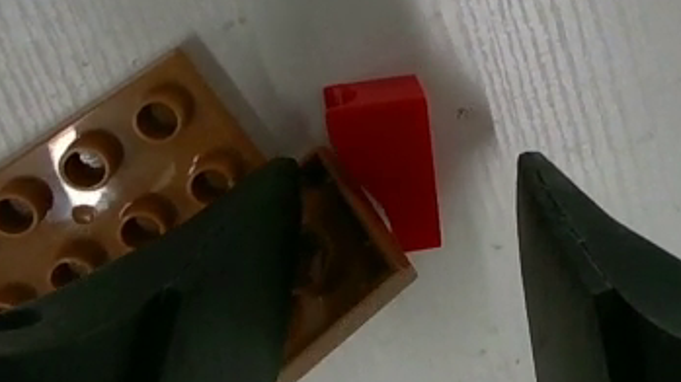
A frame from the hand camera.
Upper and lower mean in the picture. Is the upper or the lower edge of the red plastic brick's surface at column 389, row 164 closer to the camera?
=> the upper edge
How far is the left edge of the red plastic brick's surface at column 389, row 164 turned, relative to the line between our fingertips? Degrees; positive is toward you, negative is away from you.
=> 8
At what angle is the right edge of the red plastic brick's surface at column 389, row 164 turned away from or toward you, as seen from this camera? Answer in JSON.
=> {"direction": "away", "degrees": 5}
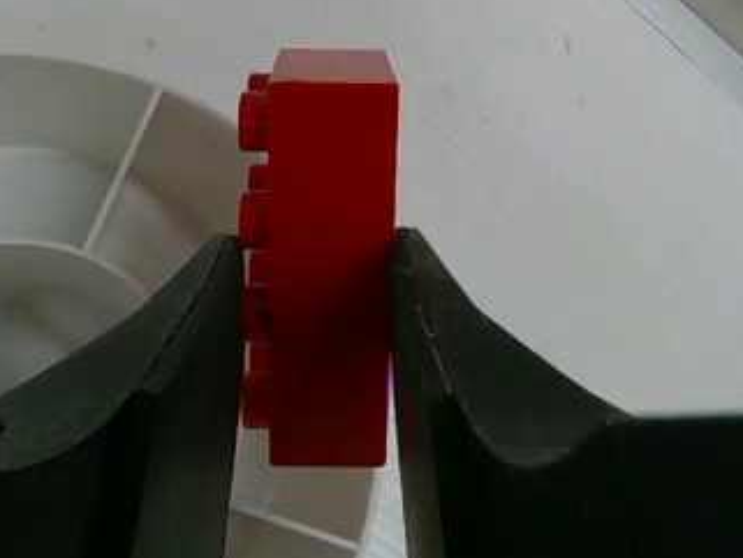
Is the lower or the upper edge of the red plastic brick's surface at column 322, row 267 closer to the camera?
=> the upper edge
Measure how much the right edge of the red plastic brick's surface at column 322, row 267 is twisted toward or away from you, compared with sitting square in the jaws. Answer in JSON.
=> {"direction": "away", "degrees": 2}
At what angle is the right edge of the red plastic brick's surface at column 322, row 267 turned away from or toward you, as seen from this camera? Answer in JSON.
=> {"direction": "none", "degrees": 0}
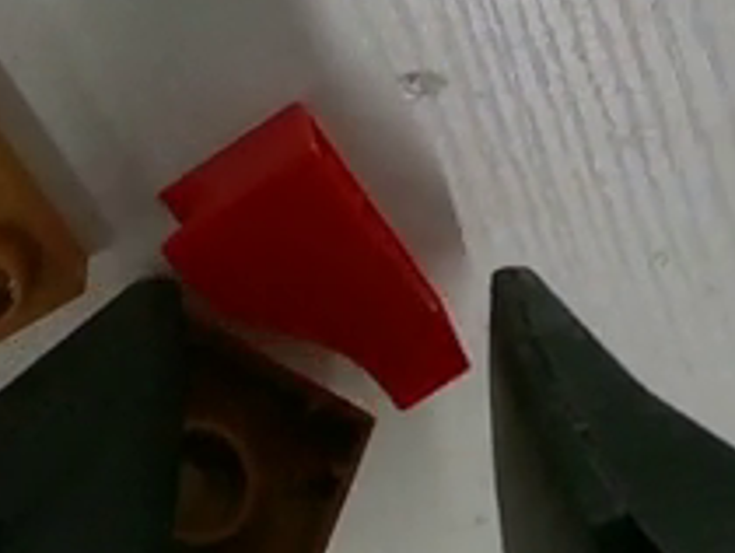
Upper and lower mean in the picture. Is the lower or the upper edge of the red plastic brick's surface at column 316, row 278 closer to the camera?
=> the upper edge
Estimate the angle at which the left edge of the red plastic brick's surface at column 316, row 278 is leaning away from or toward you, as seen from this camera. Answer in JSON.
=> {"direction": "toward", "degrees": 4}
